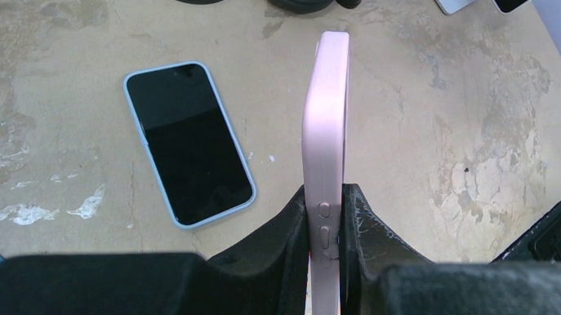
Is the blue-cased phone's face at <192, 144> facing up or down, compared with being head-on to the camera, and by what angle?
Up by 15 degrees

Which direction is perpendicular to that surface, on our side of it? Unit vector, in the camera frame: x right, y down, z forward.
x=0.26, y=-0.22, z=-0.94

